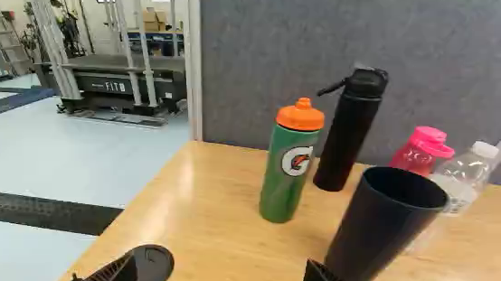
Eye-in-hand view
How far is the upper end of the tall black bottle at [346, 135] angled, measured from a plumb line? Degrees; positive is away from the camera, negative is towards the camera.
0
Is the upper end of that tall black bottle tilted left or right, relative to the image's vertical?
Right.
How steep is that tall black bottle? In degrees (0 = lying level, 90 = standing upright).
88°.
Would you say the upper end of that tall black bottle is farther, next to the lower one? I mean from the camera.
No.
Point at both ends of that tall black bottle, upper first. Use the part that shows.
[370, 68] and [325, 190]
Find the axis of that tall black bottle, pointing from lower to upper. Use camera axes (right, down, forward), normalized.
(0.07, -0.93, -0.36)
